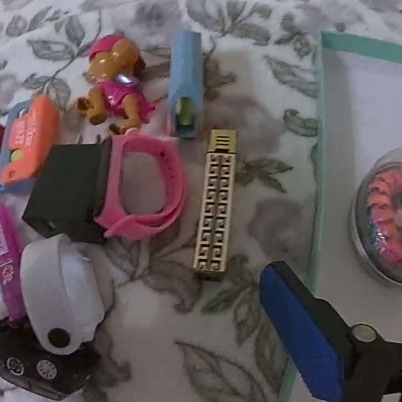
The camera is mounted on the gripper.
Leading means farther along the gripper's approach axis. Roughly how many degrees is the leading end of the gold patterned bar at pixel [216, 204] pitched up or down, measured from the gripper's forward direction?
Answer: up by 47°
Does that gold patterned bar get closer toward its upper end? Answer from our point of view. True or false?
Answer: false
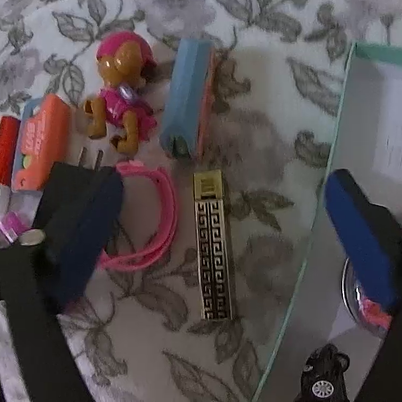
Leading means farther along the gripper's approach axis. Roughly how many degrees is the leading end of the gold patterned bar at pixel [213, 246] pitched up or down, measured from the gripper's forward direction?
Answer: up by 44°
